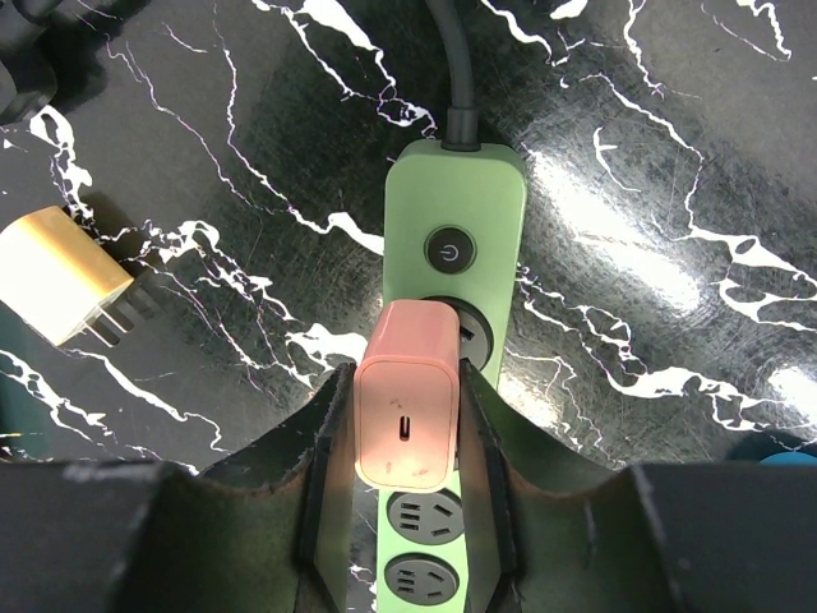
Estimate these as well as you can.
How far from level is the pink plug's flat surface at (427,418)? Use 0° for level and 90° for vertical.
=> 8 deg.
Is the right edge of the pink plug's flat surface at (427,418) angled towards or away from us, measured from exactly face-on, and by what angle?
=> 6 deg towards us.
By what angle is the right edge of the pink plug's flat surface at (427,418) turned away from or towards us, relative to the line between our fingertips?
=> 7 deg towards us.
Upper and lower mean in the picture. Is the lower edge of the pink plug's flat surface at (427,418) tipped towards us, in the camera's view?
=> No.
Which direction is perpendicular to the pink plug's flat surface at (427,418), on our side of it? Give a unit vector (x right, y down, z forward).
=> [-0.13, 0.29, -0.95]
